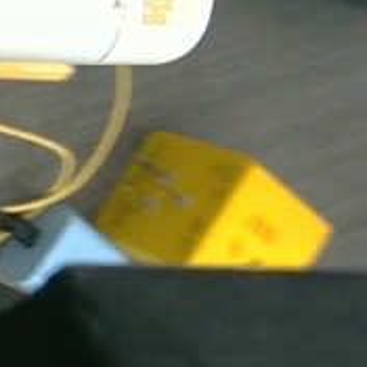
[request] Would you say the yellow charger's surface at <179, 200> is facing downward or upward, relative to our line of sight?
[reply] upward
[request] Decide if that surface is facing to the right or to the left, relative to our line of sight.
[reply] to the left
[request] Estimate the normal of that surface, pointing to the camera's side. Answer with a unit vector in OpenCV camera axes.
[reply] [-0.51, -0.47, -0.72]
